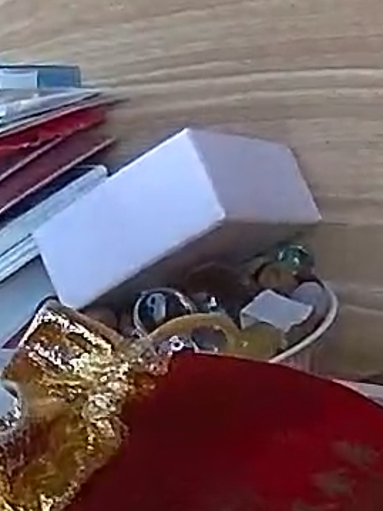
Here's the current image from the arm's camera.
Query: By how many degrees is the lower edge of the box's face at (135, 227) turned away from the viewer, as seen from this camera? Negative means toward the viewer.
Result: 7
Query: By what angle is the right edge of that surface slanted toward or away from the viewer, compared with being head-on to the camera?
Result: 33 degrees toward
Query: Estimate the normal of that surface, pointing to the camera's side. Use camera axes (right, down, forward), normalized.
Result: [-0.49, 0.12, -0.86]
